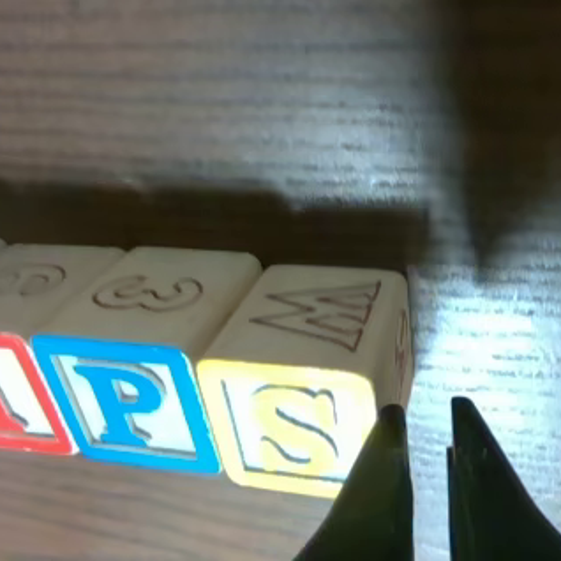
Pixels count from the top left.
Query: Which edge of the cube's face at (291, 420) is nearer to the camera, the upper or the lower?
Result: Upper.
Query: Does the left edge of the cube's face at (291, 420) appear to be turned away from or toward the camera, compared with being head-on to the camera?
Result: Away.
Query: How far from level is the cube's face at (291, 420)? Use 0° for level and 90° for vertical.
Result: 3 degrees.
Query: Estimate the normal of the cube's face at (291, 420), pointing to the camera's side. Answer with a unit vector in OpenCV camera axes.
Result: (-0.31, 0.53, -0.79)
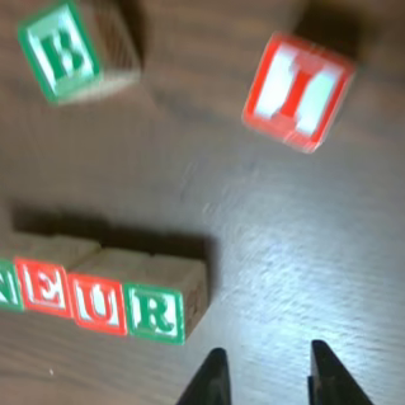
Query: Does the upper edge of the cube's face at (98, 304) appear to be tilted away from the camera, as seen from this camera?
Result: No.
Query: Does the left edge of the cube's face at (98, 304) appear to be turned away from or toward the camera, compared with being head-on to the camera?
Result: Away.
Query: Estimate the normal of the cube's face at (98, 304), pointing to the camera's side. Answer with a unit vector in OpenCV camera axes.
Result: (-0.38, 0.28, -0.88)
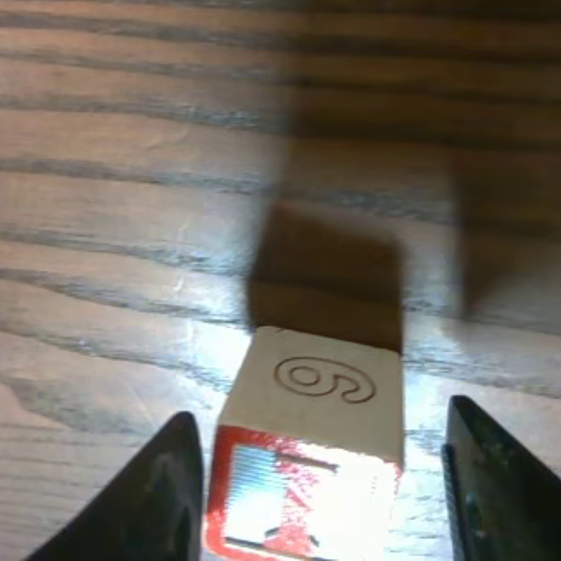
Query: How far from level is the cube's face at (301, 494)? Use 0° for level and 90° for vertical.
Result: 6 degrees.
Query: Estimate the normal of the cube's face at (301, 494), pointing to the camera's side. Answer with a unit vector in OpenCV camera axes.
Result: (-0.13, 0.34, -0.93)
